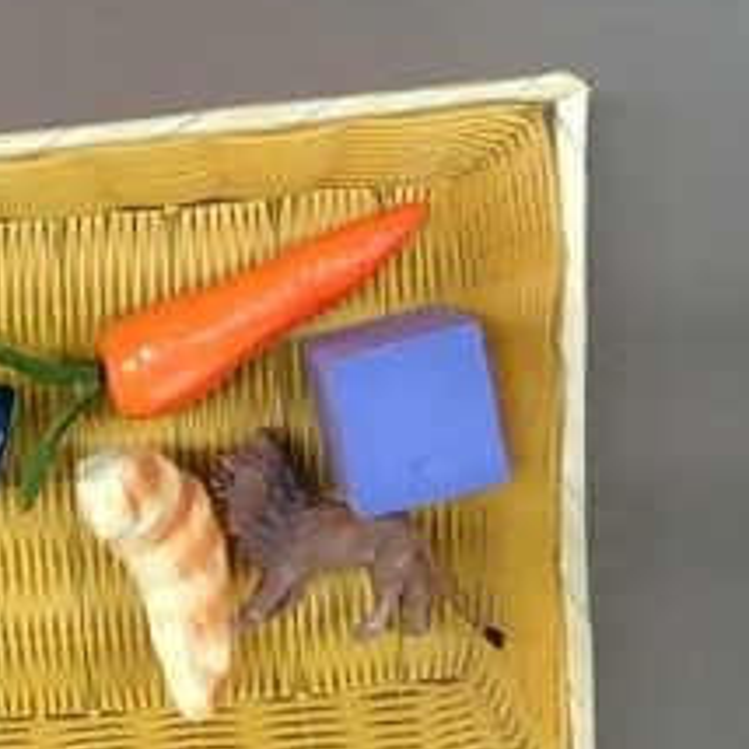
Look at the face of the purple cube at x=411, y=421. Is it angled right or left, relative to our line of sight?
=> right
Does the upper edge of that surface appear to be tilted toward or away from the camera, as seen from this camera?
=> toward
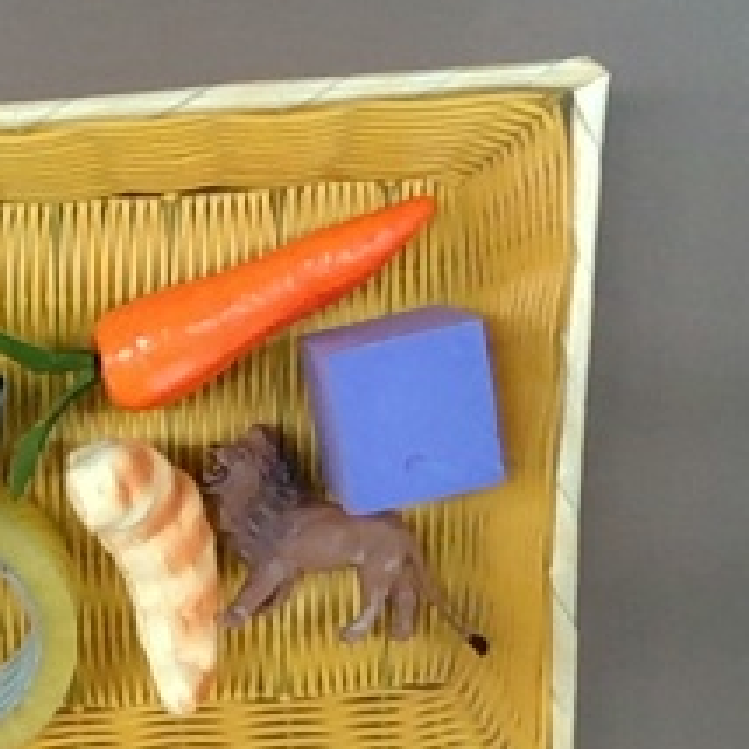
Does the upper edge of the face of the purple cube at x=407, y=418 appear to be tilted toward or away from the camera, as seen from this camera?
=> toward
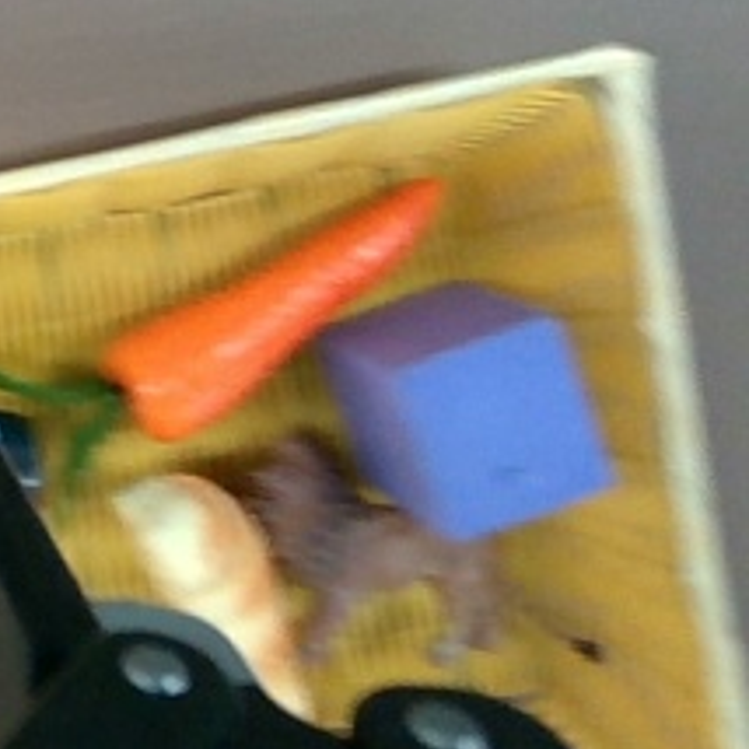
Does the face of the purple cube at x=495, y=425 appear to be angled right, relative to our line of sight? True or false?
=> true
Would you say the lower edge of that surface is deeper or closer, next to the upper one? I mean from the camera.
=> deeper
